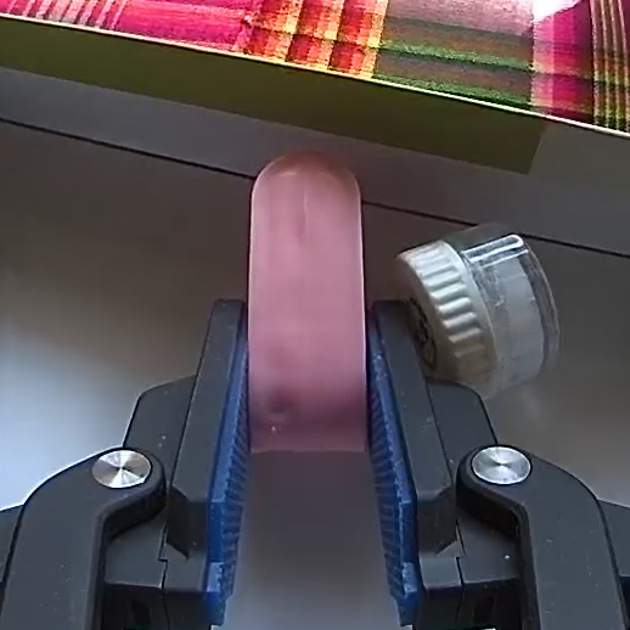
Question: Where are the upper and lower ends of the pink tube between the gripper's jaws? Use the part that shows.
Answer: x=304, y=153 and x=306, y=452

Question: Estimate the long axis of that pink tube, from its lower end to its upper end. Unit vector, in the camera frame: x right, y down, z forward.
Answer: [-0.01, -0.97, 0.26]

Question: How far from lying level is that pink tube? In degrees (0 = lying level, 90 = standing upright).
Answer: 8 degrees

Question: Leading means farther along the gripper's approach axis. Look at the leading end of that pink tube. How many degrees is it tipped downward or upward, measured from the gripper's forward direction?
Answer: up by 47 degrees

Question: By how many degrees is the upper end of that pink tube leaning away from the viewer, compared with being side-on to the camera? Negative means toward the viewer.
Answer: 16

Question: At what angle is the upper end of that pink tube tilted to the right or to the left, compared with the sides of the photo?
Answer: 0 degrees

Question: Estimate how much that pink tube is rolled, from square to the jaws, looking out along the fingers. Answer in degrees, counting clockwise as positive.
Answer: 0

